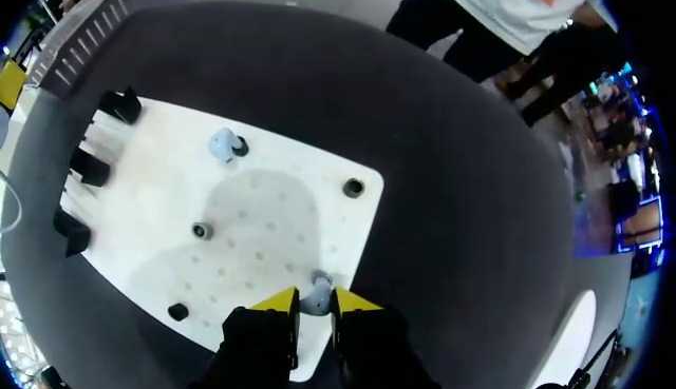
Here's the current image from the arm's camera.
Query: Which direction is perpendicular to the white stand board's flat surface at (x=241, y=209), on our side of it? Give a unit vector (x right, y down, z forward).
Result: [0.16, -0.21, -0.96]
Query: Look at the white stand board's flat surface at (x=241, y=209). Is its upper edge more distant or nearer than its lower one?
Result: More distant.
